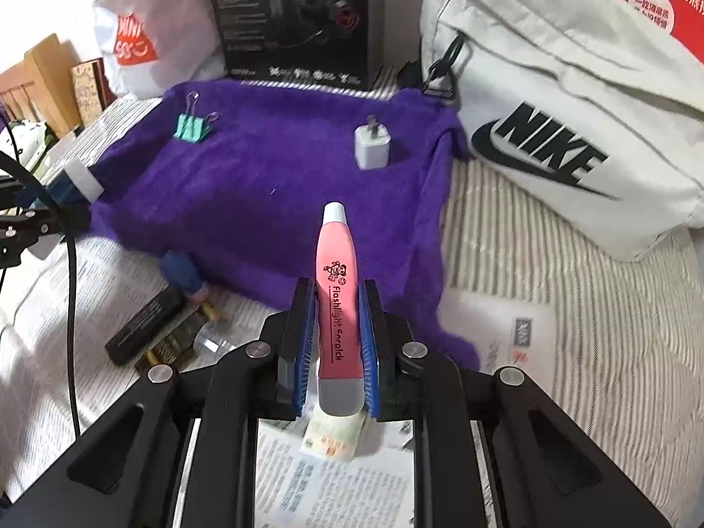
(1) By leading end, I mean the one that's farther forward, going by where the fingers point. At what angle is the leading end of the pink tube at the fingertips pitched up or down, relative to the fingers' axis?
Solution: 43 degrees up
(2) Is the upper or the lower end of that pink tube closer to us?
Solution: Lower
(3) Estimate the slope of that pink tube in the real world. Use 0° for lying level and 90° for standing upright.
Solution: 7 degrees
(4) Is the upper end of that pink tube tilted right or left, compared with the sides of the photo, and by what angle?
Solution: 2 degrees left
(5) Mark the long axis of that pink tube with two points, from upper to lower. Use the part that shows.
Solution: (334, 202) and (341, 415)
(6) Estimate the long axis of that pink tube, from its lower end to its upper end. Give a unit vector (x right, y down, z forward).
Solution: x=-0.06, y=-0.92, z=0.38
